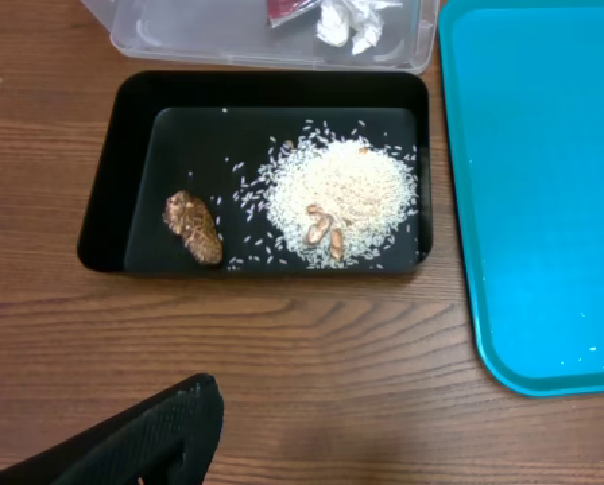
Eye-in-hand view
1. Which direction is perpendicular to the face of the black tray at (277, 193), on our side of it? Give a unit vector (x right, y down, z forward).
x=-0.23, y=-0.34, z=-0.91
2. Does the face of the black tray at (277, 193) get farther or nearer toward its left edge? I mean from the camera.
farther
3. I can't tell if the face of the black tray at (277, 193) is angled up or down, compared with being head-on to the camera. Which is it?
up
